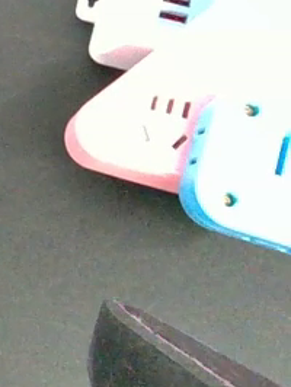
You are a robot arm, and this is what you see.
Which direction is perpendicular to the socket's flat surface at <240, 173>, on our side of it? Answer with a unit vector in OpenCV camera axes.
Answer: [0.23, -0.10, -0.97]
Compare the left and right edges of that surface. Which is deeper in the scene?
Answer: right
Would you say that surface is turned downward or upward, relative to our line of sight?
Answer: up
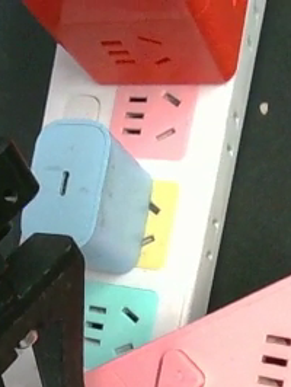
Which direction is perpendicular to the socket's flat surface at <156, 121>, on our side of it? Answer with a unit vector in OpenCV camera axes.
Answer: [-0.31, -0.29, -0.91]
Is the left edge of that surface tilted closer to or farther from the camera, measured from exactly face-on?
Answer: farther
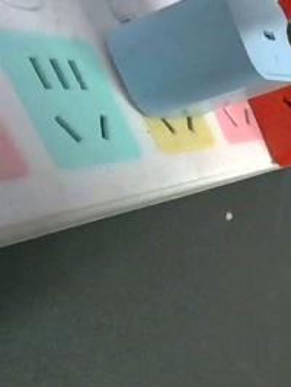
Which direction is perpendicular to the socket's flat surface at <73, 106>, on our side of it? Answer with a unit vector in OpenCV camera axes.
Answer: [0.73, -0.31, -0.61]
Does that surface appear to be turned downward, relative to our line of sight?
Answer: no
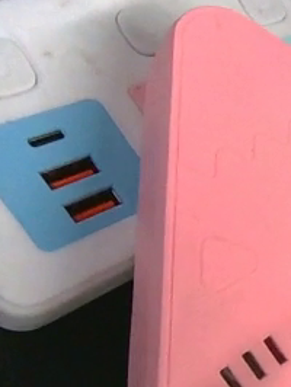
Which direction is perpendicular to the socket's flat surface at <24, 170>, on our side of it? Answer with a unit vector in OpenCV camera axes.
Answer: [0.20, -0.33, -0.92]
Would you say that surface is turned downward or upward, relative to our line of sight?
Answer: up
